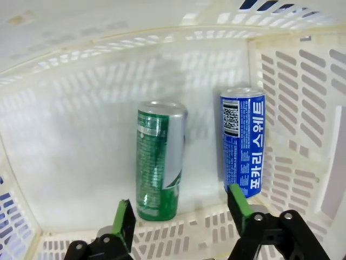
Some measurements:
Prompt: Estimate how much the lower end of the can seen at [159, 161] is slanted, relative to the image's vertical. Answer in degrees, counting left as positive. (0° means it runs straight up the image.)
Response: 4

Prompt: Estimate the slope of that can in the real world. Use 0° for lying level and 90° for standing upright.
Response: 2 deg

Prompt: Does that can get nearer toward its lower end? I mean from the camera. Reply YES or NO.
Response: NO

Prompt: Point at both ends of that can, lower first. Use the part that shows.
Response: [155, 220] and [163, 101]

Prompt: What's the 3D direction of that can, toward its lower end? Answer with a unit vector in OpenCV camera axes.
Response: [-0.09, 0.95, 0.31]

